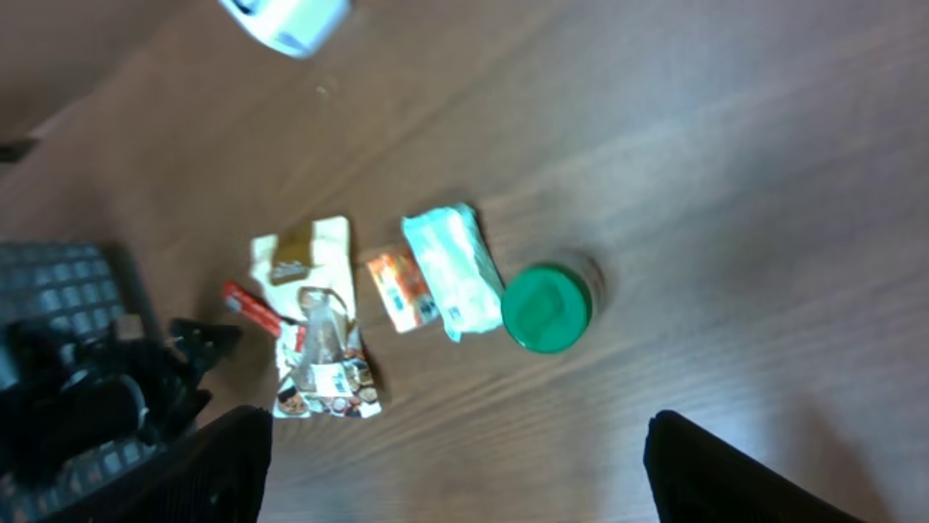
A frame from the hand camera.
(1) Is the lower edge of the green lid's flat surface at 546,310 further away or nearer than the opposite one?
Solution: further away
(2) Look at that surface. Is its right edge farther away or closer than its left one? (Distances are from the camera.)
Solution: closer
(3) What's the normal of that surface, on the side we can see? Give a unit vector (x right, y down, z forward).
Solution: (-0.41, 0.13, -0.90)
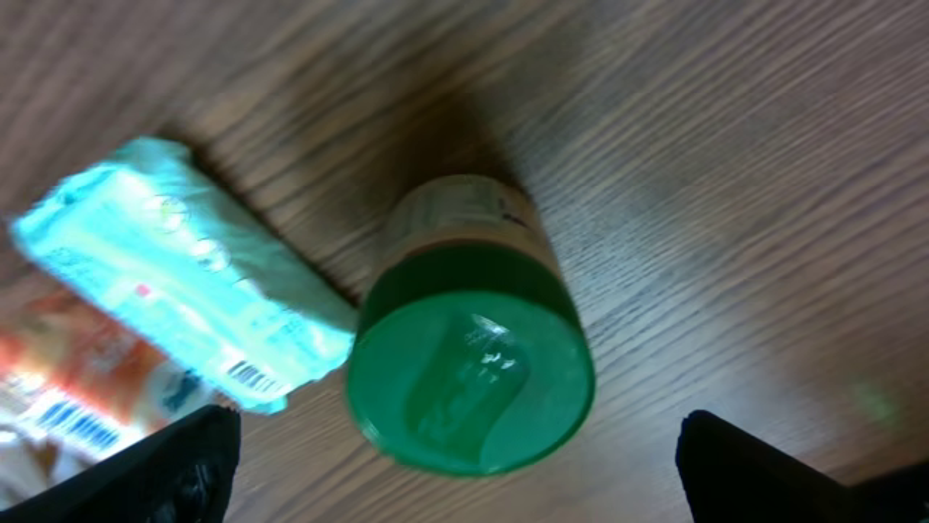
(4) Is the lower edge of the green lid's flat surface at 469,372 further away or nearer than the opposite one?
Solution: further away
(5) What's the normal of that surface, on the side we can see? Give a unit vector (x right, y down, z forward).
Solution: (0.01, 0.45, -0.89)
